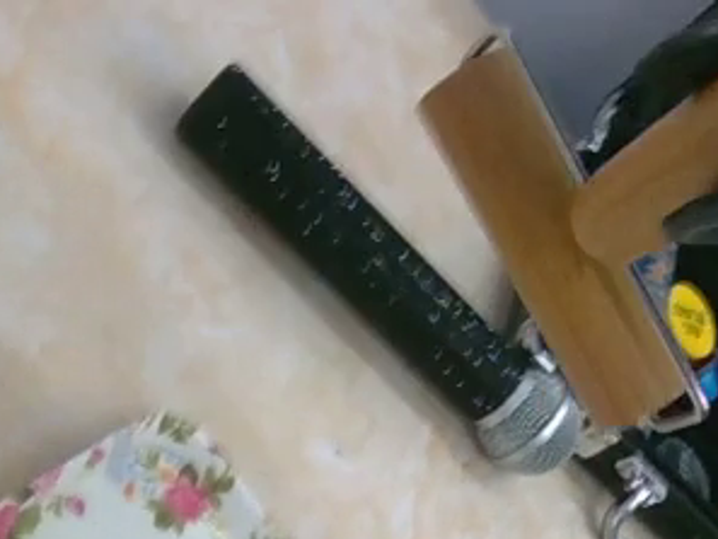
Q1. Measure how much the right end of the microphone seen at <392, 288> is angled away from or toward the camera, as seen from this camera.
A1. away by 11 degrees

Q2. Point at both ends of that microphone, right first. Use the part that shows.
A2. <567, 460> and <196, 97>

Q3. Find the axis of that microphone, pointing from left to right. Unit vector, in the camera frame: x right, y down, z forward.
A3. x=0.72, y=0.68, z=0.14

